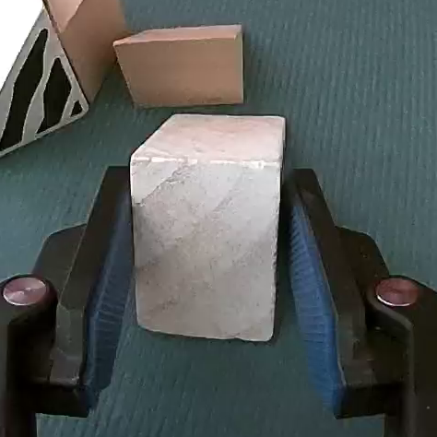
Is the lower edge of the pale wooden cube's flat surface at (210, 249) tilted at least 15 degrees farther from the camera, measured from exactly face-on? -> yes
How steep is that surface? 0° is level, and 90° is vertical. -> 43 degrees
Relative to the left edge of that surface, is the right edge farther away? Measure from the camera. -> no
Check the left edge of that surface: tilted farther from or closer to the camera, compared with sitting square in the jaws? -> farther from the camera
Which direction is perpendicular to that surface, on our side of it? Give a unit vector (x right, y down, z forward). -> x=-0.14, y=0.35, z=-0.93
